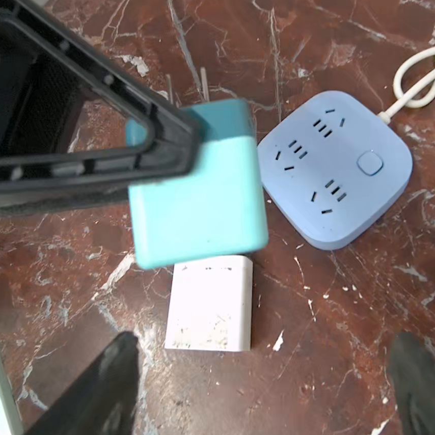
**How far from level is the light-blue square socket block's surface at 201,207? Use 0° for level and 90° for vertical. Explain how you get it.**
Normal (right, down, forward): (-0.15, 0.09, -0.98)
Up: (-0.32, -0.29, -0.90)
Result: 24°

